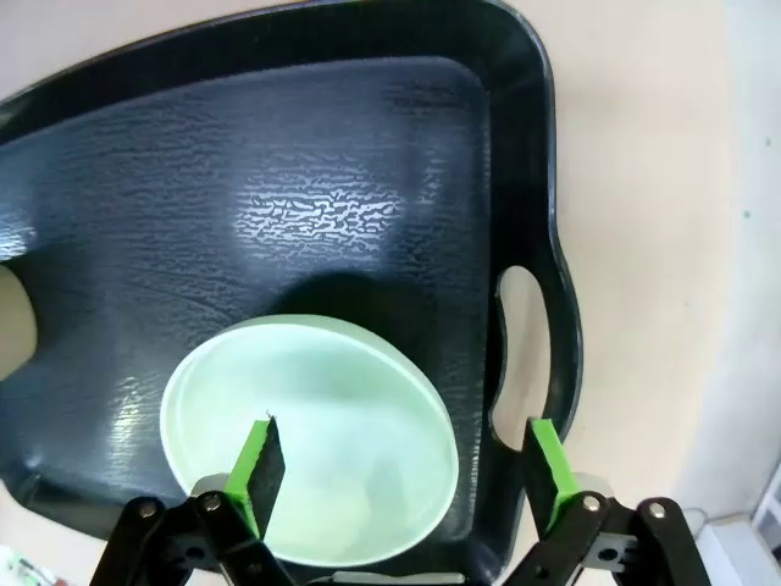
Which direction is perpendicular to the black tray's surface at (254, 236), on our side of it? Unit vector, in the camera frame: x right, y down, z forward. x=-0.08, y=0.31, z=-0.95
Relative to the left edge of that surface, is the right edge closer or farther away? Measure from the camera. closer
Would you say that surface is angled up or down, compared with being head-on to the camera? down
